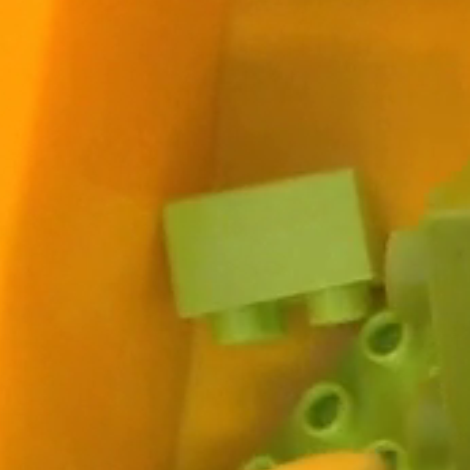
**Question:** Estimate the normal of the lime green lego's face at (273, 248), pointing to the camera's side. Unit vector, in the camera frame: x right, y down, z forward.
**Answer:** x=-0.23, y=-0.12, z=-0.97

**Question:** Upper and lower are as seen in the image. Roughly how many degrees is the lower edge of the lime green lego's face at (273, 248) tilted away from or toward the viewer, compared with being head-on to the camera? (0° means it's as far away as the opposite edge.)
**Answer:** 6 deg toward the viewer.

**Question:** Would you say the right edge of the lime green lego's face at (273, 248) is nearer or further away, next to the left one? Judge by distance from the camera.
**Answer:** Nearer.

